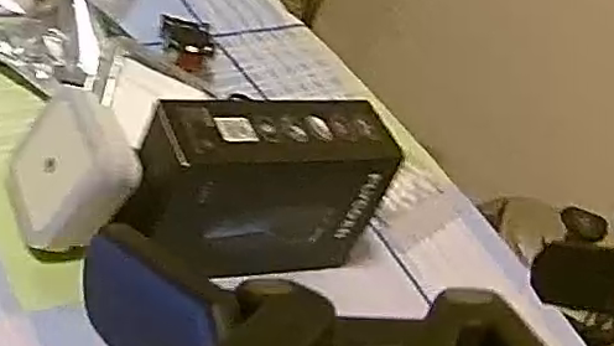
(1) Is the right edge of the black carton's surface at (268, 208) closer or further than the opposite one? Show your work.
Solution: Normal (right, down, forward): (0.42, 0.67, -0.61)
Result: further
